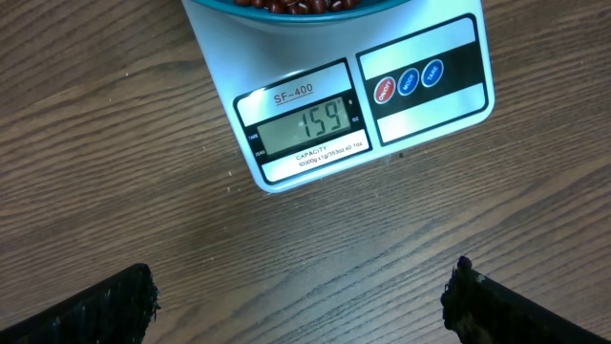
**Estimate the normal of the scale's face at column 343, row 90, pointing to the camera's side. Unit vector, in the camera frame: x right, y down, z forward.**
x=0.05, y=0.29, z=-0.96

